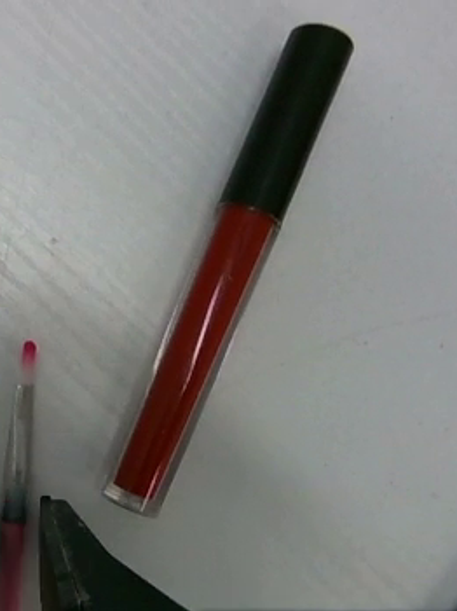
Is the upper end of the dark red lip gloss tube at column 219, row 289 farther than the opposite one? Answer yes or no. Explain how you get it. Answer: Ends: upper column 330, row 27; lower column 126, row 508
Axis, lower to upper (right, down, forward): [0.36, -0.92, 0.16]
Result: yes
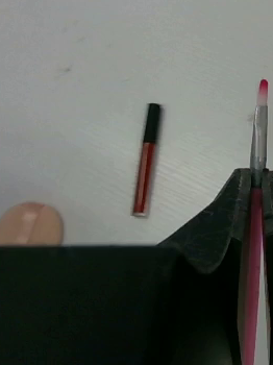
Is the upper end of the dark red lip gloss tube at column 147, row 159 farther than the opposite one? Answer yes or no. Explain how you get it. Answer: Ends: upper column 156, row 104; lower column 138, row 216
Axis, lower to upper (right, down, forward): [0.14, -0.99, 0.09]
Result: yes
